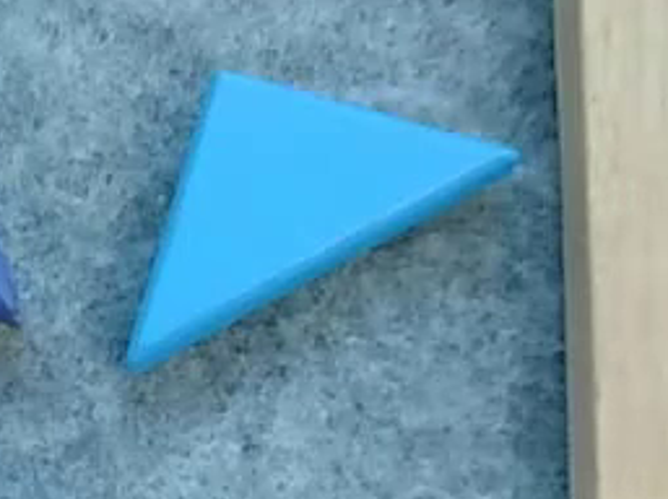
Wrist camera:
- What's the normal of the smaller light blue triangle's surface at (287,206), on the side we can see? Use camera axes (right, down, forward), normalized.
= (0.11, -0.21, -0.97)
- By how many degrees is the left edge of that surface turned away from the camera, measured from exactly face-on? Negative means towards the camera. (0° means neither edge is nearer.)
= -4
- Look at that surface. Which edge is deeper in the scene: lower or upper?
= the upper edge
